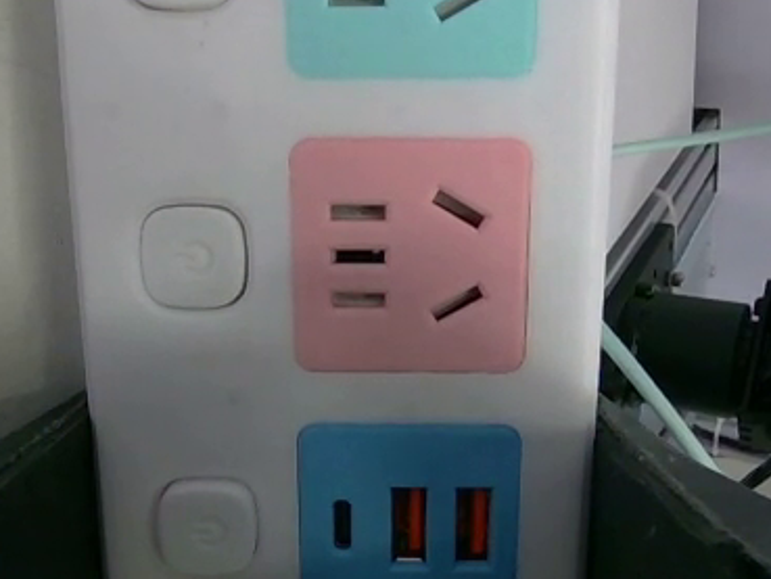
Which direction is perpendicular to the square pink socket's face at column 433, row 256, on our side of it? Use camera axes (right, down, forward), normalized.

x=-0.02, y=0.19, z=-0.98

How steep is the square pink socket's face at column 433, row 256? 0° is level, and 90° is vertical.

60°

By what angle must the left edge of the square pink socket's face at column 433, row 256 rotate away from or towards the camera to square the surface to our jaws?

0°

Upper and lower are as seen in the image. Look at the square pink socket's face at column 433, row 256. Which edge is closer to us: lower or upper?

upper

